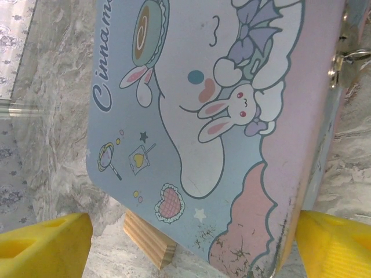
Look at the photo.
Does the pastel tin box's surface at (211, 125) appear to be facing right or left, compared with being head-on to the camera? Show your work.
Normal (right, down, forward): [-0.65, 0.05, -0.76]
Result: Left
